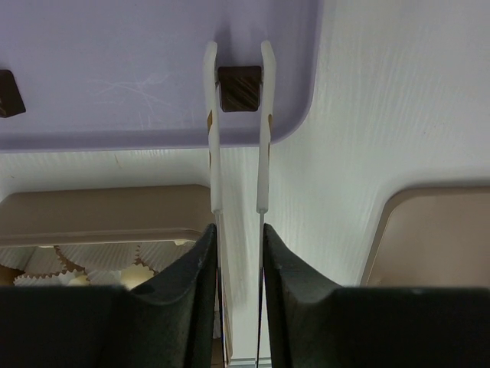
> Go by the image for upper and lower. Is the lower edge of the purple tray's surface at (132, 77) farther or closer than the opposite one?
farther
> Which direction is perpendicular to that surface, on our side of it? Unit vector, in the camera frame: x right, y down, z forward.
(0.02, 0.55, -0.83)
